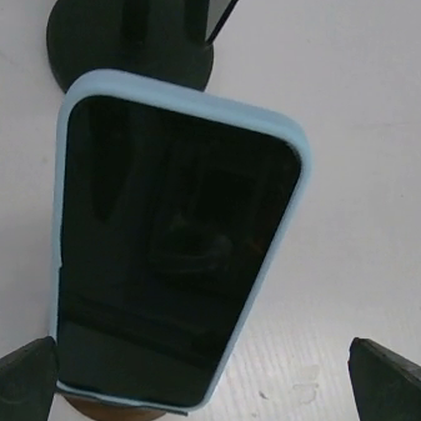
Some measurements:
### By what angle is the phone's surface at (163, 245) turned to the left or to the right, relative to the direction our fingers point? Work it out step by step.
Normal (right, down, forward): (-0.07, 0.56, -0.82)
Fingers: (0.00, -0.66, 0.75)
Result: Left by 4 degrees.

